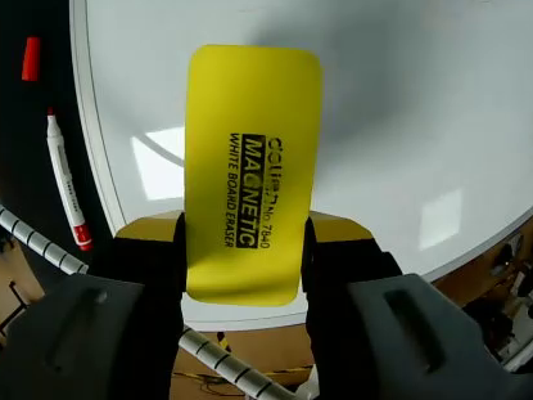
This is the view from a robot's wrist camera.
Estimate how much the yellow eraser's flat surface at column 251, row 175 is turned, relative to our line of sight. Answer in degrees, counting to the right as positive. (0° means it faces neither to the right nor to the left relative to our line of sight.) 0
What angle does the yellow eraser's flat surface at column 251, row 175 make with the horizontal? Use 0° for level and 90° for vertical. 7 degrees
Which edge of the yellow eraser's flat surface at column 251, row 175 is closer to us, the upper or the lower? upper
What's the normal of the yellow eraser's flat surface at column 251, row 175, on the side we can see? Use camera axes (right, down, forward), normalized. x=0.06, y=0.31, z=-0.95
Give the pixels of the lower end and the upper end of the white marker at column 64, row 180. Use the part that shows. column 87, row 250 and column 50, row 108
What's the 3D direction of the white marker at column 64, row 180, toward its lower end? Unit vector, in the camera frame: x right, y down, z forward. x=0.12, y=0.91, z=0.41
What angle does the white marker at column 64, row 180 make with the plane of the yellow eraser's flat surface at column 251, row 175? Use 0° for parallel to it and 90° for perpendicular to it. 6 degrees
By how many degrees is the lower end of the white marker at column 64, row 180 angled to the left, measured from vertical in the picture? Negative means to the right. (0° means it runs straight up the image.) -15
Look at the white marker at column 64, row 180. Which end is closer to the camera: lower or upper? upper
